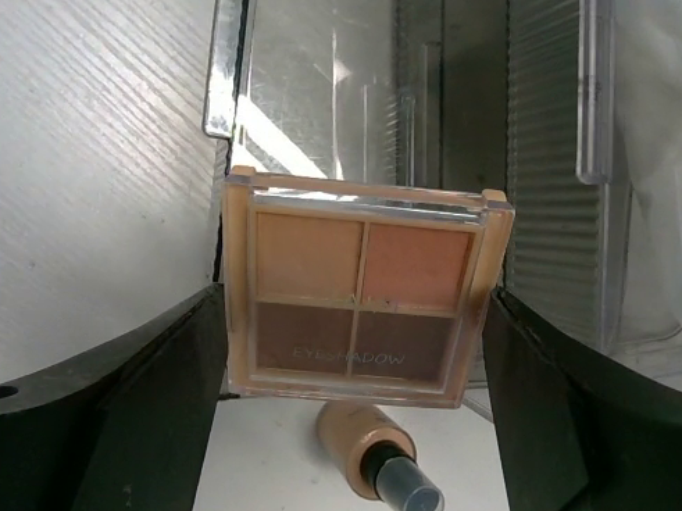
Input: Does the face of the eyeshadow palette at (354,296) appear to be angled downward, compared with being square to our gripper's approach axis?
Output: nope
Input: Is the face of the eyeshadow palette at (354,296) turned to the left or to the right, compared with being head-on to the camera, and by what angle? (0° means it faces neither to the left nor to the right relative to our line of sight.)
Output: to the left by 2 degrees
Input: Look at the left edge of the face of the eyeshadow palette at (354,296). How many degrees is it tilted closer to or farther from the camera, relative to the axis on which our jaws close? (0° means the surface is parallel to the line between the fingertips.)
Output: closer to the camera by 1 degree
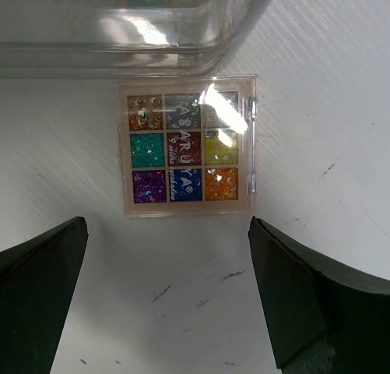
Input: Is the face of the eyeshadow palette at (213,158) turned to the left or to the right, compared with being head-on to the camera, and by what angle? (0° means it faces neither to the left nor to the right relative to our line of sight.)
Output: to the right by 5 degrees
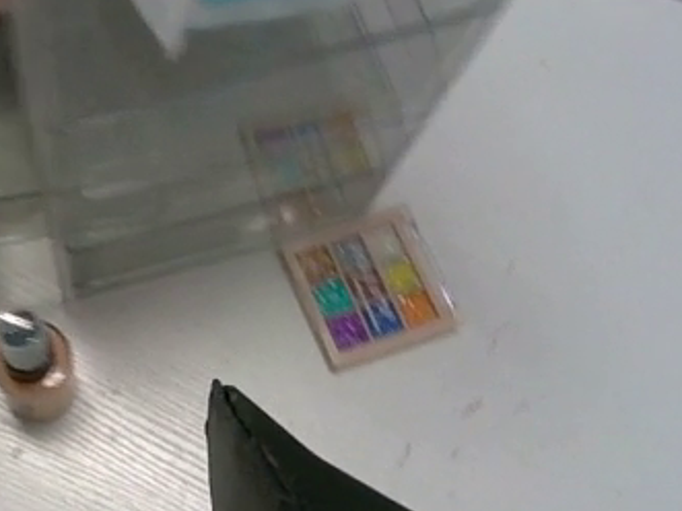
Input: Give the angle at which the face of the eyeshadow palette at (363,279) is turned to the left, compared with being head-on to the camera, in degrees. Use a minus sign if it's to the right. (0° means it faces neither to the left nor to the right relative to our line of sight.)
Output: -16
